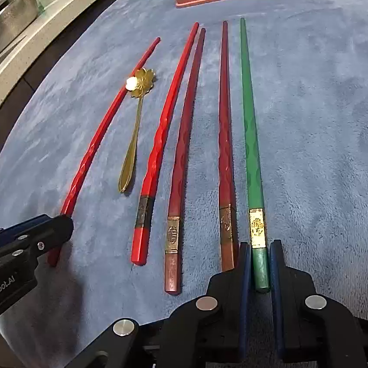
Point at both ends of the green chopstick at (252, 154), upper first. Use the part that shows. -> (243, 17) and (262, 292)
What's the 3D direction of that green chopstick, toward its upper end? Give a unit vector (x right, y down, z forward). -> (0.07, -0.87, 0.49)
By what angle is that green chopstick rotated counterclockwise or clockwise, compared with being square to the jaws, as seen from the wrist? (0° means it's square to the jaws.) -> counterclockwise by 6°
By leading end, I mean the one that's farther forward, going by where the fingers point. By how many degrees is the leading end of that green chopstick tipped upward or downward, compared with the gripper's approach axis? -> upward by 46°
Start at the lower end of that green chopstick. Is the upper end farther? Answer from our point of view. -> yep
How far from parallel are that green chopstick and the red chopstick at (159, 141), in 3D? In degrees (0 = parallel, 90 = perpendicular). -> 4°
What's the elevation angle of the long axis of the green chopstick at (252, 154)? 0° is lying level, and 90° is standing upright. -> 1°
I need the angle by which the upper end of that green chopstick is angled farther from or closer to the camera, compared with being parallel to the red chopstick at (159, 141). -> farther from the camera by 1°
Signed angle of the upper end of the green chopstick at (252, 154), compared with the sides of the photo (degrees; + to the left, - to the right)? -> 4
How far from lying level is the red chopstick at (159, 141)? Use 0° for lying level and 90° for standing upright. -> 0°
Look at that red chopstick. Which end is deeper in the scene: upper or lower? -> the upper end
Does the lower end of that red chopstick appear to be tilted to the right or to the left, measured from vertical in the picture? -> to the left
